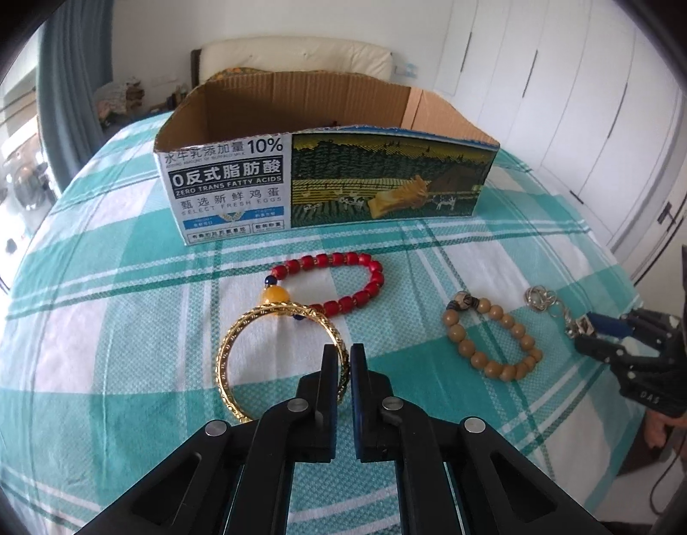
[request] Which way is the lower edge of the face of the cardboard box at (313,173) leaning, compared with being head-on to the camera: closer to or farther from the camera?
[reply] Farther
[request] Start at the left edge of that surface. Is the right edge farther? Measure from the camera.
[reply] Yes
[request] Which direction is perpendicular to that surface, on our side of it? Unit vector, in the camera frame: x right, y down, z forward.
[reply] x=0.28, y=0.75, z=-0.60
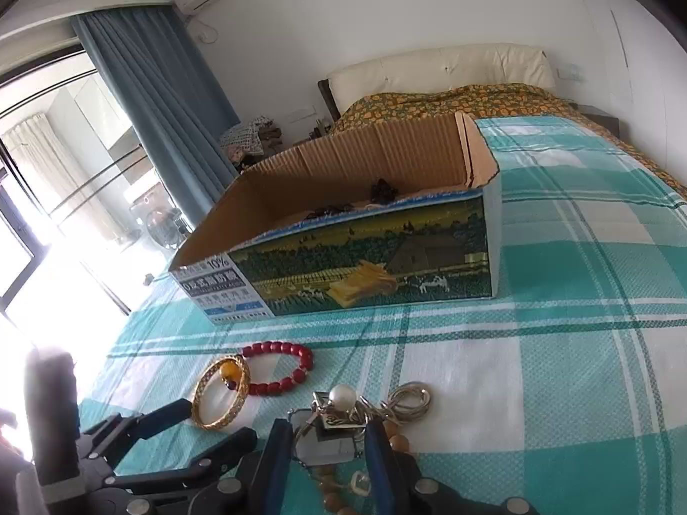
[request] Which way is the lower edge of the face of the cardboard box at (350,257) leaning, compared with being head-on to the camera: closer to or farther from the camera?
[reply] Farther
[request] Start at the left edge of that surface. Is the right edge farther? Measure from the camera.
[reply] No
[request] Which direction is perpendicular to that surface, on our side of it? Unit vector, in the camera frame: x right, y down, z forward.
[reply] x=-0.19, y=0.63, z=-0.76
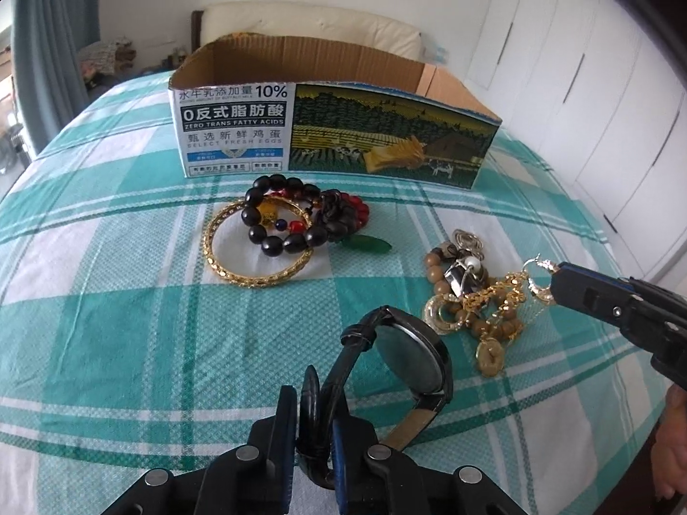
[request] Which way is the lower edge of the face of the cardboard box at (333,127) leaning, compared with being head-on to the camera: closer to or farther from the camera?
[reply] Farther
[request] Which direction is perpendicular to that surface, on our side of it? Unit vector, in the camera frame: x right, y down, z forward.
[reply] x=0.18, y=0.76, z=-0.62
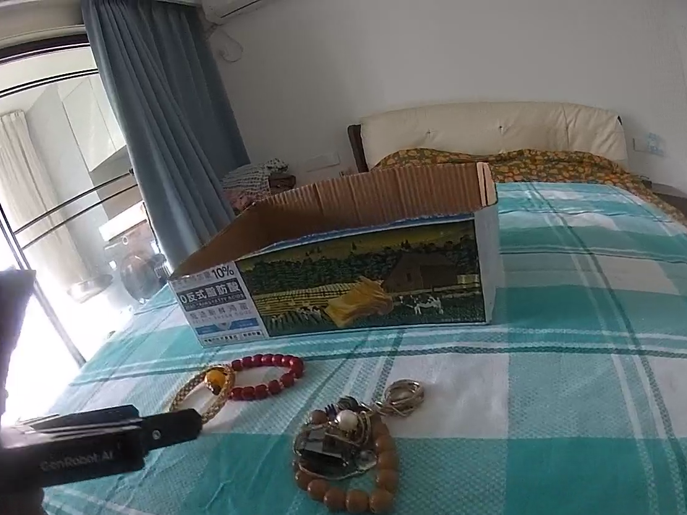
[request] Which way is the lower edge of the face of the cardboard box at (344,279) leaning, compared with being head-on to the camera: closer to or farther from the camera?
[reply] Farther
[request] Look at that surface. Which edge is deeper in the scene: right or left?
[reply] Left
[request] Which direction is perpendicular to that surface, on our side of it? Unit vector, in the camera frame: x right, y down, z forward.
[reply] x=-0.27, y=0.41, z=-0.87
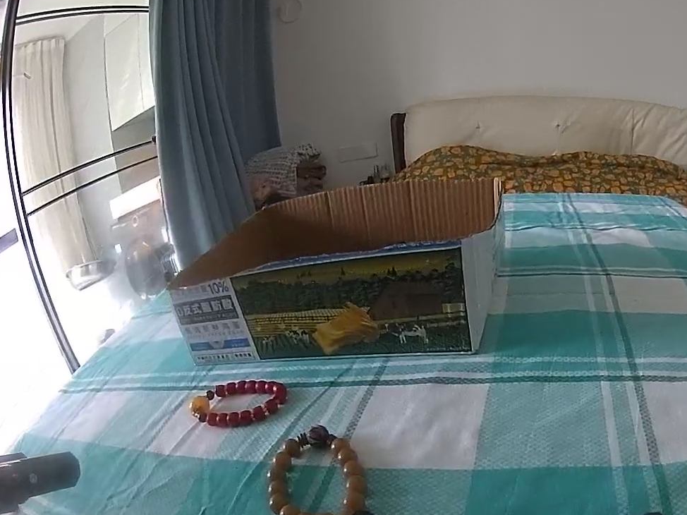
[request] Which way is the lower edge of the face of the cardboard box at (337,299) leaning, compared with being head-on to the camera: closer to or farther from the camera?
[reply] Farther
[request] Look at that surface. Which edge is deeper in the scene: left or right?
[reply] Left
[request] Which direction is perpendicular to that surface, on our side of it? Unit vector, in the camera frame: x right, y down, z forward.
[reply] x=-0.35, y=0.38, z=-0.86
